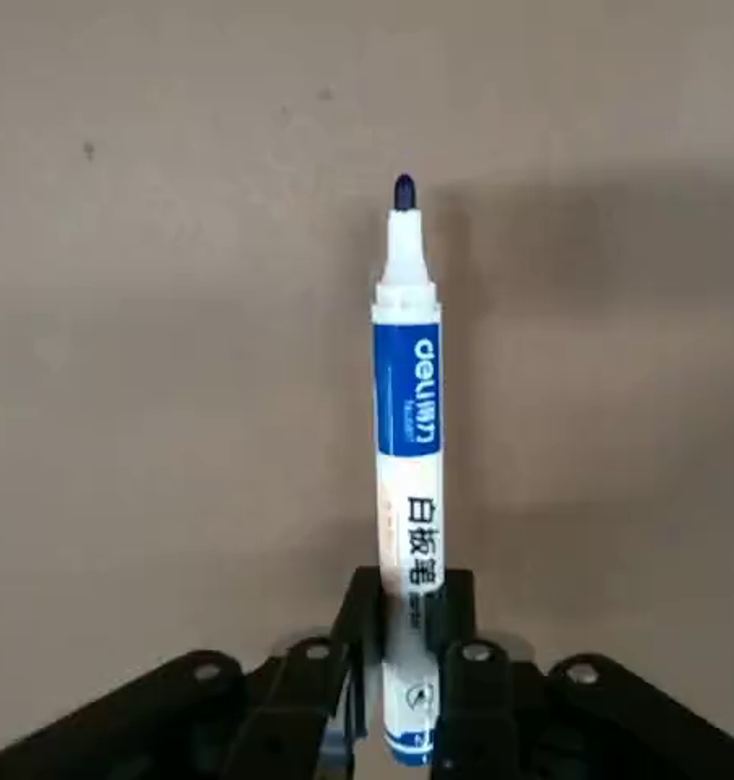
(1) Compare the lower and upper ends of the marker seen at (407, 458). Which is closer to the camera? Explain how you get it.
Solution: Ends: lower (410, 765); upper (406, 174)
Axis, upper to lower (right, down, forward): x=0.02, y=0.98, z=0.18
Result: Upper
